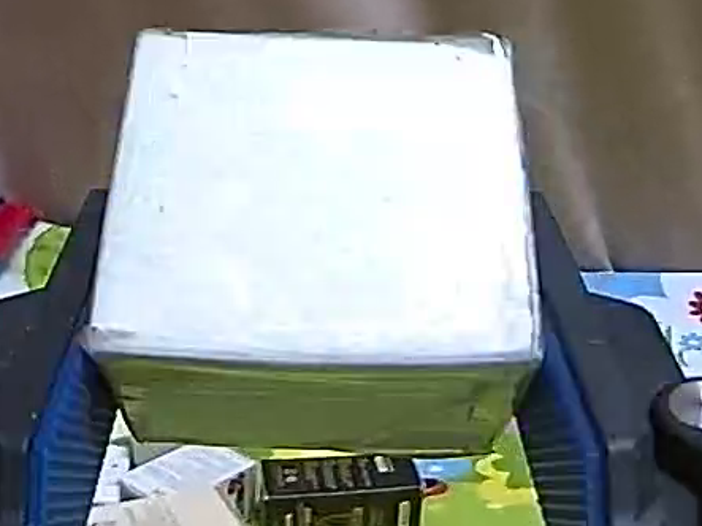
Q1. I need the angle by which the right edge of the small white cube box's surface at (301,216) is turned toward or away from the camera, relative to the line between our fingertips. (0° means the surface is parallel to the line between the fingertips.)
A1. 2 degrees toward

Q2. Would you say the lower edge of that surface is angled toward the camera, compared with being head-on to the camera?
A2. Yes

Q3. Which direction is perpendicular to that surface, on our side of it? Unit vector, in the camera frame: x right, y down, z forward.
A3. (0.02, -0.39, -0.92)

